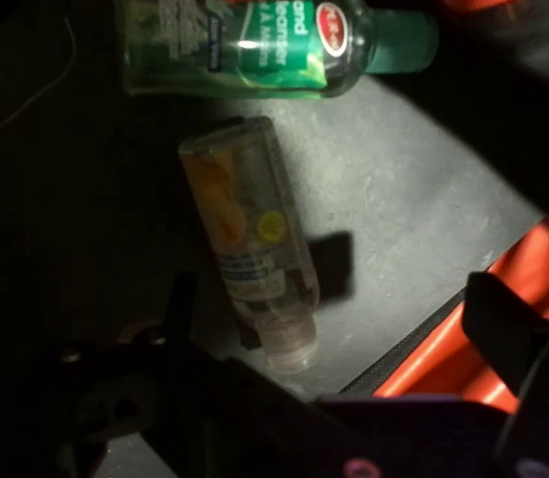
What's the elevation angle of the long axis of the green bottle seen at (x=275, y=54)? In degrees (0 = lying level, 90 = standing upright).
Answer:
3 deg
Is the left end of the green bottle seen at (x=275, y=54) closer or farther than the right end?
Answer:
closer
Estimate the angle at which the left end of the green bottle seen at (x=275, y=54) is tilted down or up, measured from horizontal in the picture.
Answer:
down by 3 deg
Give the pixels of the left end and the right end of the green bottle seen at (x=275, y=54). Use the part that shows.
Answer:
(x=120, y=63) and (x=437, y=45)
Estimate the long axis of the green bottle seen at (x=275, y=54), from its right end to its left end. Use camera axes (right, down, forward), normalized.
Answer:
[-0.93, 0.15, -0.33]
